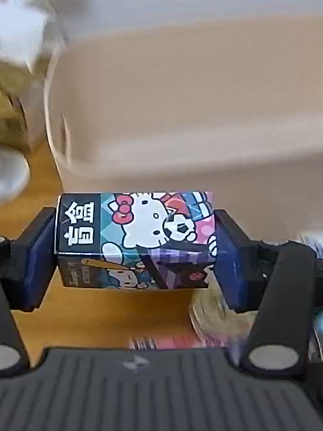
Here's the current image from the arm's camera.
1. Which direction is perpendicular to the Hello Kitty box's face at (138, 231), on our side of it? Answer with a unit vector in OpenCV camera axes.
[0.04, -0.65, -0.76]
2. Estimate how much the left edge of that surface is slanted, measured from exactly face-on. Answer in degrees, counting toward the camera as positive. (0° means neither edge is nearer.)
1
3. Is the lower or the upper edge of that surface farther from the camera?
Upper.
